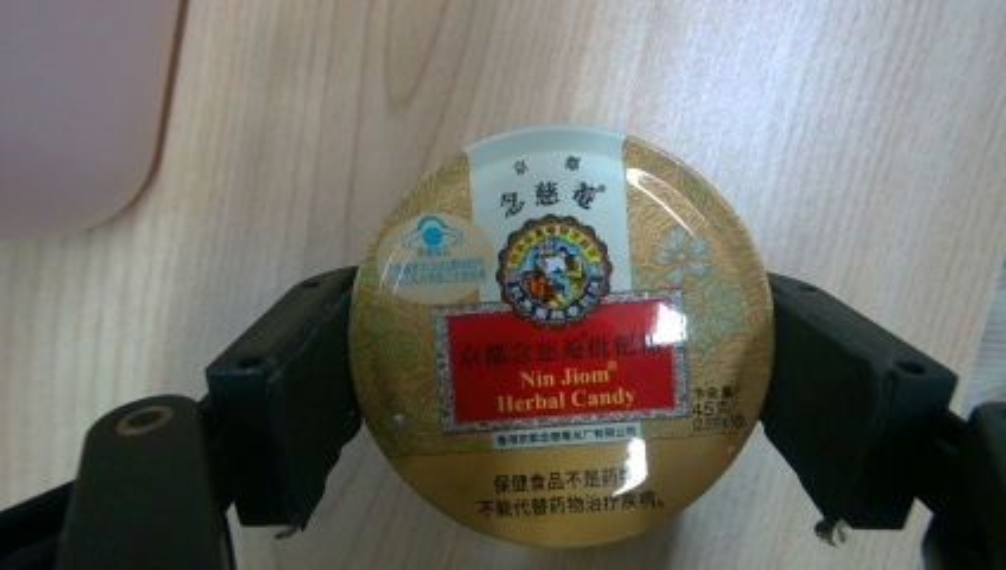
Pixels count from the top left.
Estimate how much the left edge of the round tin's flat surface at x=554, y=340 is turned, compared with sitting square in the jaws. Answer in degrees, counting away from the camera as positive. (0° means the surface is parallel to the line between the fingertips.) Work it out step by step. Normal (right, down, forward): x=-0.05, y=0.10, z=-0.99
Line between the fingertips: x=1.00, y=0.00, z=0.00
Result: 3
